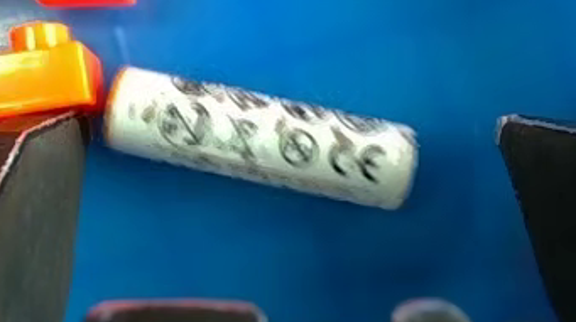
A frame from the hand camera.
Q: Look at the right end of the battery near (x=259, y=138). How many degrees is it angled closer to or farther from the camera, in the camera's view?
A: 0 degrees
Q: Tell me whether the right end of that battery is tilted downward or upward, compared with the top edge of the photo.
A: down
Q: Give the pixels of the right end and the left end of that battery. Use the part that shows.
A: (x=415, y=171) and (x=106, y=105)
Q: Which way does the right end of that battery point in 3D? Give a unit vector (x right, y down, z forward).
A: (0.98, 0.21, 0.04)
